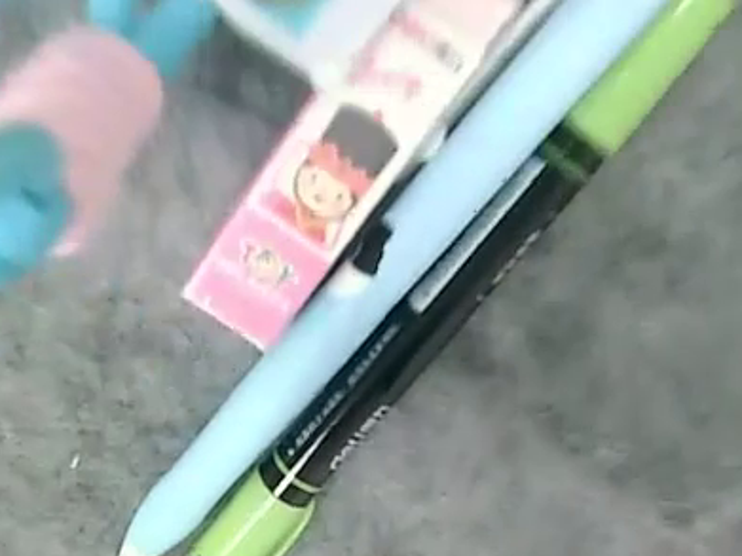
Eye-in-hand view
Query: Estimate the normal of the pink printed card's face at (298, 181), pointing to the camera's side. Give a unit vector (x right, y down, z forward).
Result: (0.14, 0.25, -0.96)
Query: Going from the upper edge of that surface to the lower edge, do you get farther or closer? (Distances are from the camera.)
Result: farther
